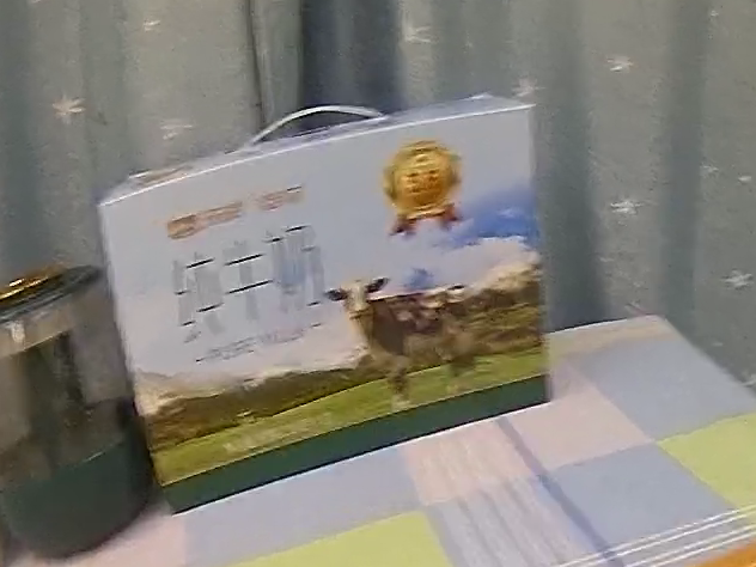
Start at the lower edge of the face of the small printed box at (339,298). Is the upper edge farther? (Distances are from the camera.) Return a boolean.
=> false
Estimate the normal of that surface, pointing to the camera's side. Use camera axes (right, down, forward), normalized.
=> (0.12, 0.19, -0.98)
